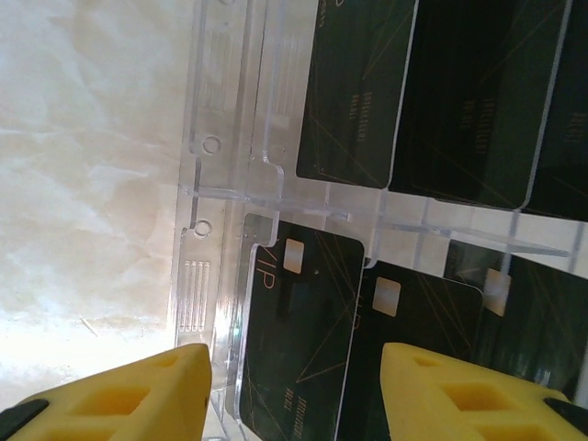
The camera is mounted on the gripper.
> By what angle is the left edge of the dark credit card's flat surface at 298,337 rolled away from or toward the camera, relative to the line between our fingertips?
39° away from the camera
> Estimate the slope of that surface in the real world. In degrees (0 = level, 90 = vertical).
56°
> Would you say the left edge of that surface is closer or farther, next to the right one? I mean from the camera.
farther
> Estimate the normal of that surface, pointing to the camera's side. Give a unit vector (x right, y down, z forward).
[-0.63, -0.02, -0.78]
